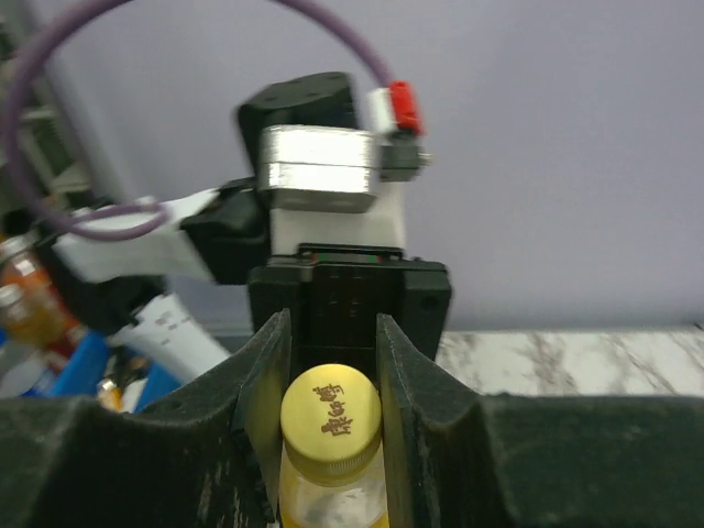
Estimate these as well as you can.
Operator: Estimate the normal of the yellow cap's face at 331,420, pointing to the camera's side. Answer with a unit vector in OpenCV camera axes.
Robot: x=-0.01, y=-0.70, z=-0.72
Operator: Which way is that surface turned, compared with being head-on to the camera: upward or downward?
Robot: Up.
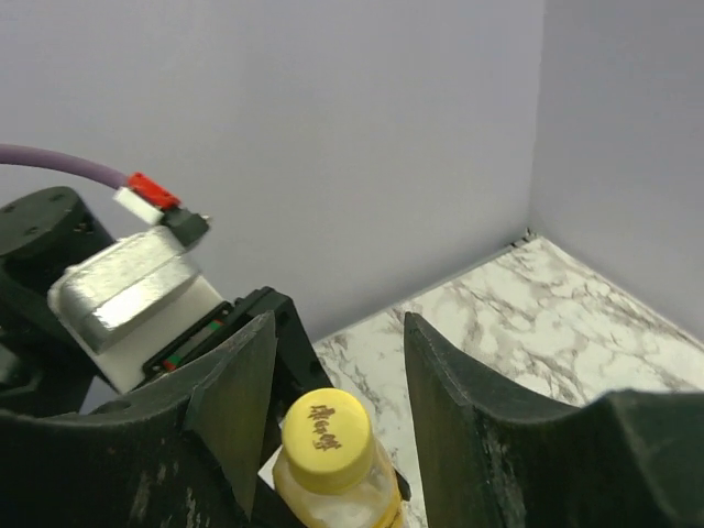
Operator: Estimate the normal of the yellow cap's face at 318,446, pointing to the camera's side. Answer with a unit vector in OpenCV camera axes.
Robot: x=-0.13, y=-0.50, z=-0.85
